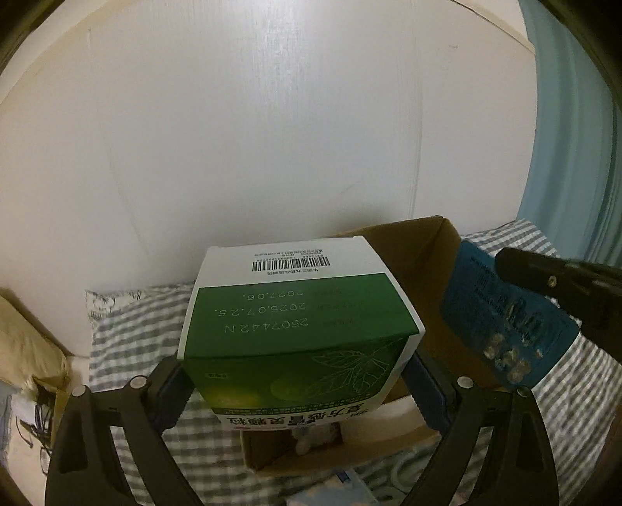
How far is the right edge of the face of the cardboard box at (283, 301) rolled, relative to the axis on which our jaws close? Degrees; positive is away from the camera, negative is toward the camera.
-2
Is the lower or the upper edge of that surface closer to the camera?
lower
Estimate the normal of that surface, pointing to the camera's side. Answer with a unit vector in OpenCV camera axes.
x=0.00, y=-0.82, z=-0.57
